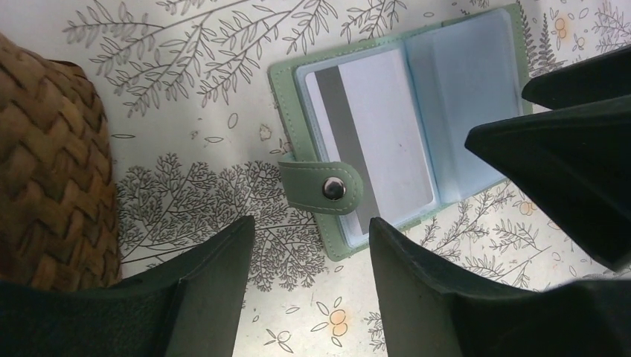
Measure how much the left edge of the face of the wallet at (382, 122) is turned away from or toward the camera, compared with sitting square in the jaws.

16 degrees toward the camera

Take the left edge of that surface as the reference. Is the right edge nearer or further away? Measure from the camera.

further away

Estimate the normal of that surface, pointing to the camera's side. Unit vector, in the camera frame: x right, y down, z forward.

[0.27, 0.06, -0.96]

